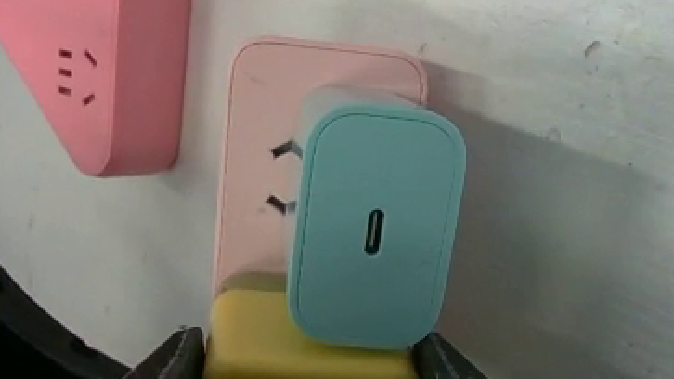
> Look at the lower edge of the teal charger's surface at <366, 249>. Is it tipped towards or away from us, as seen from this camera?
Away from us.
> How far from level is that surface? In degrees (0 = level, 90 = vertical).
48 deg.
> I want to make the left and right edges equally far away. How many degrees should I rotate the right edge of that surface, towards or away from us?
Turn it towards us by 3 deg.
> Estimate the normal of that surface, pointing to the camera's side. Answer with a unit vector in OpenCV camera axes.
(0.01, 0.17, -0.99)
